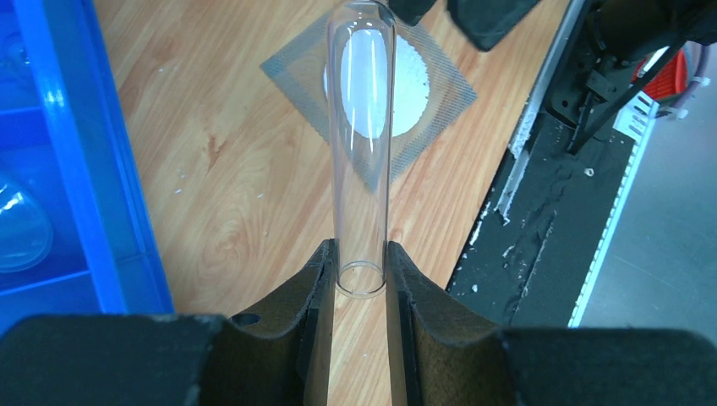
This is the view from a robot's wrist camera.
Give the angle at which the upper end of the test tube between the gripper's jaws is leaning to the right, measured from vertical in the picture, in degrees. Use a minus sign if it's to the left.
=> -1
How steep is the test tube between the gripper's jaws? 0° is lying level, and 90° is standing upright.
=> 23 degrees
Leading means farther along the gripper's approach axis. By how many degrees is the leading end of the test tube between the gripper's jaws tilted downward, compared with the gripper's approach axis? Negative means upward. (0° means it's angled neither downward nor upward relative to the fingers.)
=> -61
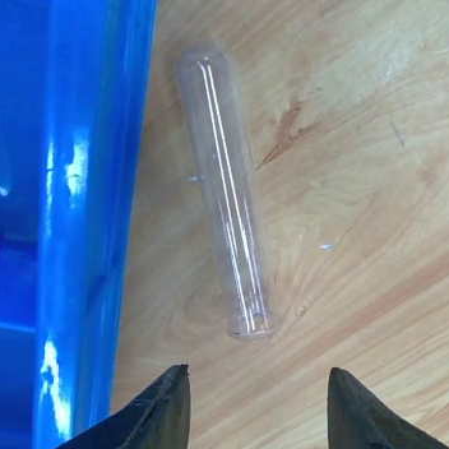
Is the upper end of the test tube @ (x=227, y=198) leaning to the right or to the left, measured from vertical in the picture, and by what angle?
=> To the left by 11 degrees
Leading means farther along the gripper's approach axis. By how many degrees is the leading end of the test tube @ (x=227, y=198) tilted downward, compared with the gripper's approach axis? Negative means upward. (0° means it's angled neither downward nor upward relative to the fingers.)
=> -63
